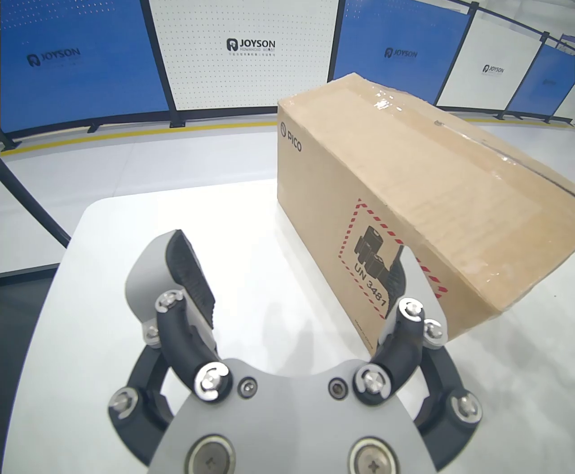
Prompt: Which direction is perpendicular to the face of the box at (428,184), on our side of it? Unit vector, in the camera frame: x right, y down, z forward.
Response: (-0.15, -0.57, -0.81)

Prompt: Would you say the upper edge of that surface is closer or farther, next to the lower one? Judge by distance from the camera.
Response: farther

